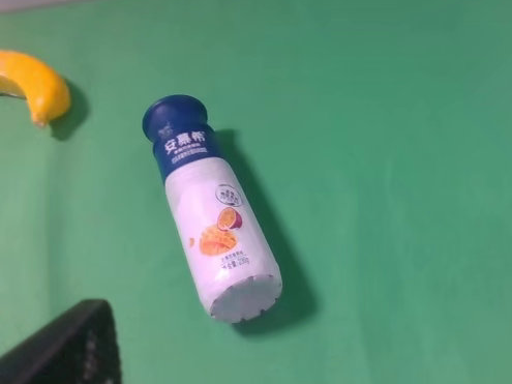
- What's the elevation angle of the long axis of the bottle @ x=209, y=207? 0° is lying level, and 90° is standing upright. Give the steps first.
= Ends: lower x=254, y=316; upper x=162, y=98
Axis, upper to lower (right, down, forward): [0.35, 0.70, -0.62]
Up: [-0.17, -0.62, -0.77]
Result: 1 degree
